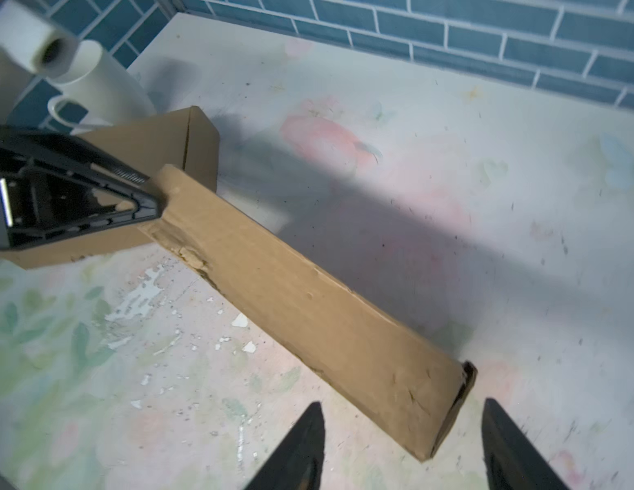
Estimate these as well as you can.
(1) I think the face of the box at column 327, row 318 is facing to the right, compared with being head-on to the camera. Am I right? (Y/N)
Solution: N
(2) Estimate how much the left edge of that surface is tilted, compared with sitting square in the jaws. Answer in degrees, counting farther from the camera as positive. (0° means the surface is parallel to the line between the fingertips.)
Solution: 6
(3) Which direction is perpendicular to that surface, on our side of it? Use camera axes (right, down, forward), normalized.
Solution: (-0.35, -0.41, -0.84)
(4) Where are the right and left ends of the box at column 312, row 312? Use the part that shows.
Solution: column 455, row 420 and column 142, row 186
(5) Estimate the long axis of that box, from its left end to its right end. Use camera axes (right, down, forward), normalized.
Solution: (0.72, 0.46, -0.52)
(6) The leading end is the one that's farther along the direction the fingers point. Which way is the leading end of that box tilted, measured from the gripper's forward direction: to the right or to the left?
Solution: Left
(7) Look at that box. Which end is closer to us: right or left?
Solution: Right
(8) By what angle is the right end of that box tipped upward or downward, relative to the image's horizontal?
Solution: Down by 37 degrees
